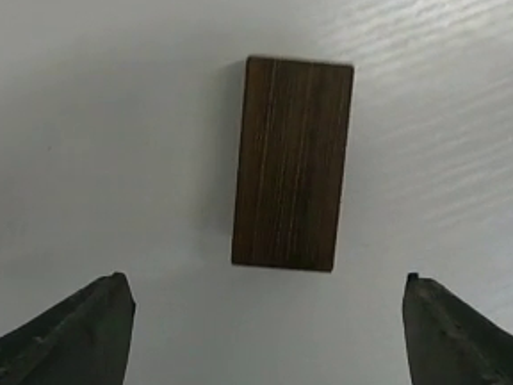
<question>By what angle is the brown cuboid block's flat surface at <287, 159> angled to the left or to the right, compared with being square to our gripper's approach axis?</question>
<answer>right by 1°</answer>
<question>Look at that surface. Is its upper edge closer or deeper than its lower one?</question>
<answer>closer</answer>
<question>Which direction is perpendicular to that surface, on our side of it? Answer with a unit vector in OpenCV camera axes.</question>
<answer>(-0.03, 0.19, -0.98)</answer>
